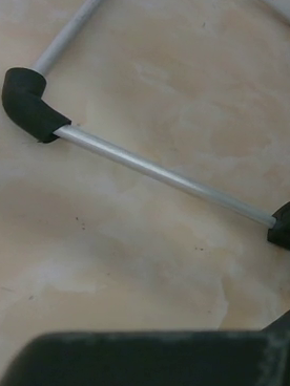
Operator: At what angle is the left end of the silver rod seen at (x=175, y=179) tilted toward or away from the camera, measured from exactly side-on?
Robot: 8 degrees toward
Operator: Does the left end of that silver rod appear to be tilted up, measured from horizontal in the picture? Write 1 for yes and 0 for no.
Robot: 1
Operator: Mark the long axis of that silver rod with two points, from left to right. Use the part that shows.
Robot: (x=56, y=129) and (x=275, y=222)
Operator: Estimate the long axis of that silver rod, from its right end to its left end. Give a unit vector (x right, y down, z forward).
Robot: x=-0.91, y=-0.40, z=-0.09
